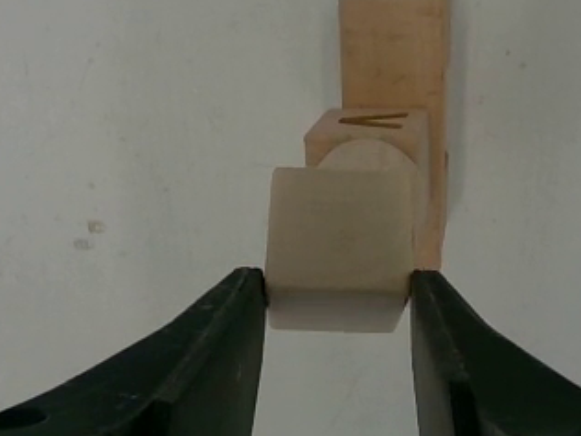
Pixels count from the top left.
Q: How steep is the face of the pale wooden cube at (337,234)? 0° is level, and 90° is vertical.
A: 48 degrees
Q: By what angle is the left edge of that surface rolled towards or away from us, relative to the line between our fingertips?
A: 2 degrees towards
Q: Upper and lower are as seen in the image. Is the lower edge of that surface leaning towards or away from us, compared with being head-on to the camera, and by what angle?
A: 22 degrees towards
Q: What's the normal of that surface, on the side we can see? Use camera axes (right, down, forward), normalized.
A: x=-0.05, y=-0.40, z=-0.91
